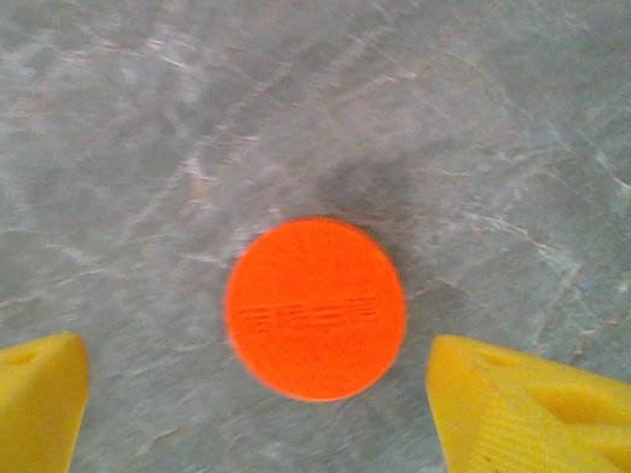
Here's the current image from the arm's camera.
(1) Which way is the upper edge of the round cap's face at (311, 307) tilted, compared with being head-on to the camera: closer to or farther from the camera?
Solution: Closer
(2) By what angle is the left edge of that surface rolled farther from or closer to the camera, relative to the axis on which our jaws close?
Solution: Farther by 12 degrees
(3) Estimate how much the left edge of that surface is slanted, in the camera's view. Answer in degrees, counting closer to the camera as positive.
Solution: -5
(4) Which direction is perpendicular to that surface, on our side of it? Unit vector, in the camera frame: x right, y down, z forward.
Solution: [-0.08, 0.08, -0.99]
